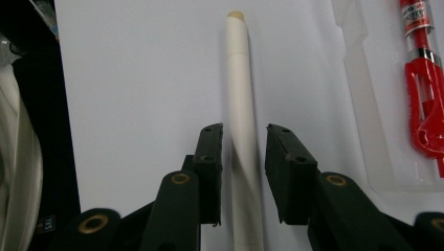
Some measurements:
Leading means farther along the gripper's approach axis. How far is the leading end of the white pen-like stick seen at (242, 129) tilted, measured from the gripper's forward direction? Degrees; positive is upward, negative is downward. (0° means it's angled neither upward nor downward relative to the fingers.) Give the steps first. Ends: upper (235, 10); lower (249, 250)
Axis, lower to upper (right, down, forward): (-0.04, -0.97, 0.24)
Fingers: (-0.01, -0.31, 0.95)
Result: 58
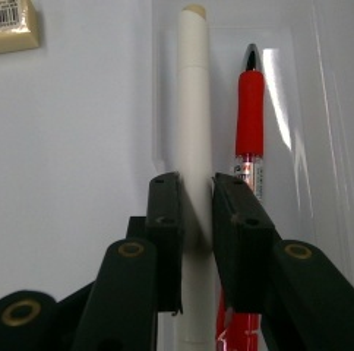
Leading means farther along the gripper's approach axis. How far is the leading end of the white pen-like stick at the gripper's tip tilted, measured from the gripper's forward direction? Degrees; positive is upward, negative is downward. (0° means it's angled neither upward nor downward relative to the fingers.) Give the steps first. Ends: upper (191, 5); lower (199, 350)
Axis, lower to upper (right, down, forward): (-0.02, -0.99, 0.13)
Fingers: (-0.05, -0.31, 0.95)
Result: 65
